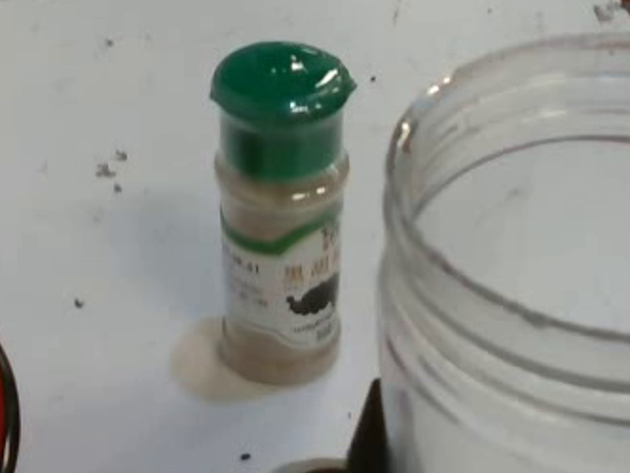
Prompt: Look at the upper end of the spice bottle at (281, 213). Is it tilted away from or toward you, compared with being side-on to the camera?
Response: toward

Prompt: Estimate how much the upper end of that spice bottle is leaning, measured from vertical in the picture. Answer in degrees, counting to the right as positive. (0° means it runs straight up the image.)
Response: 0

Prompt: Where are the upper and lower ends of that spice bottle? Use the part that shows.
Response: (281, 43) and (280, 382)

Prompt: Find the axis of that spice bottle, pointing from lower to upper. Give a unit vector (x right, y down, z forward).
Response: (0.02, -0.77, -0.64)

